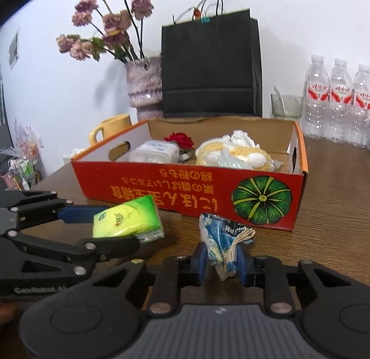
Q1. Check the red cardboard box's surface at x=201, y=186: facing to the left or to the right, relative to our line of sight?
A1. To the left.

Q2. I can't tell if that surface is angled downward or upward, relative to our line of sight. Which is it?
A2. Downward.

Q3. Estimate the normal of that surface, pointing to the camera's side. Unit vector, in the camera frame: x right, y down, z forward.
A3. x=-0.41, y=0.52, z=-0.75

